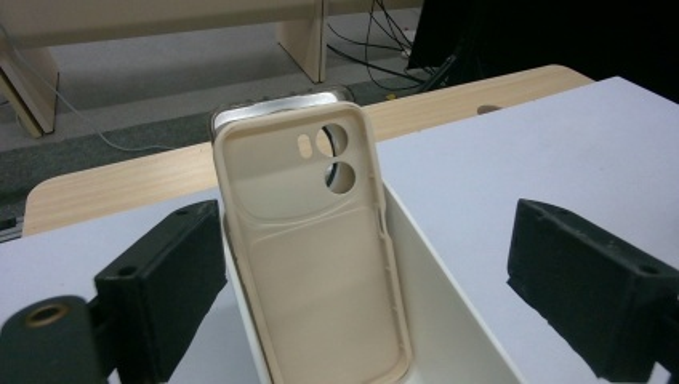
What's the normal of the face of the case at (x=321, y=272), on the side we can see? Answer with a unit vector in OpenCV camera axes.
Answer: [0.32, 0.11, -0.94]
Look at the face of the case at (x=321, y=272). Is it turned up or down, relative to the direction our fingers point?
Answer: up
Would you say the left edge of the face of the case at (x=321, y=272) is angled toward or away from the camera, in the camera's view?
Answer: toward
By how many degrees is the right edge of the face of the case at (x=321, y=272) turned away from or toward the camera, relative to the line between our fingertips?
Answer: away by 19°
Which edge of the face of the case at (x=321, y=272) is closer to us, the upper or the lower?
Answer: upper
